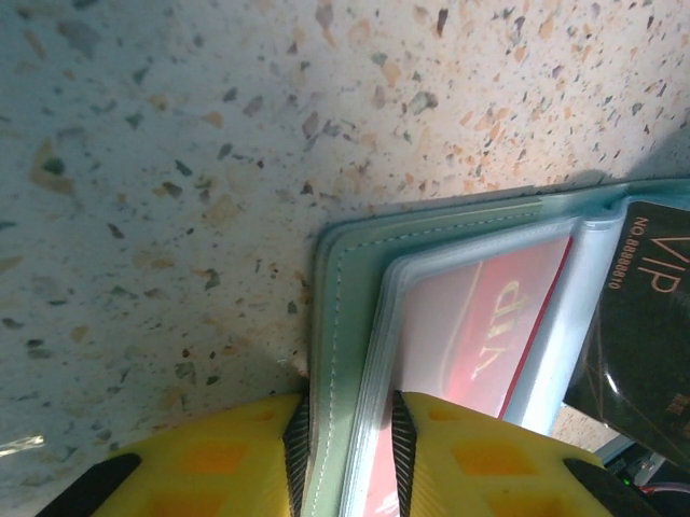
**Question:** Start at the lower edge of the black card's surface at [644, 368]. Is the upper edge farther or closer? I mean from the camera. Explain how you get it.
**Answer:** Normal (right, down, forward): (-0.83, 0.26, -0.50)
Result: Closer.

